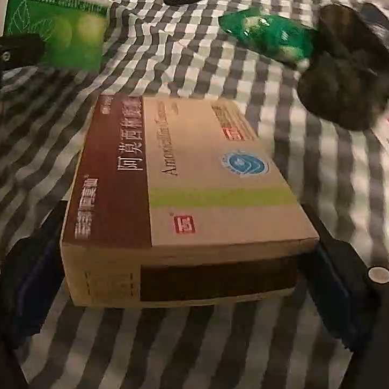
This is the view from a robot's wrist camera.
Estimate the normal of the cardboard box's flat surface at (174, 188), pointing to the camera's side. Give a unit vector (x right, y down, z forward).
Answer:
(0.12, -0.73, -0.68)
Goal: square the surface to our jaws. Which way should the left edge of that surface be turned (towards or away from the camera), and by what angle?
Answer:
Turn it 5° away from the camera
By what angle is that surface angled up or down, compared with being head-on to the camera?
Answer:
48° up
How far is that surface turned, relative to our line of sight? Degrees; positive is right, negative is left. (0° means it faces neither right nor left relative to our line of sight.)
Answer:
7
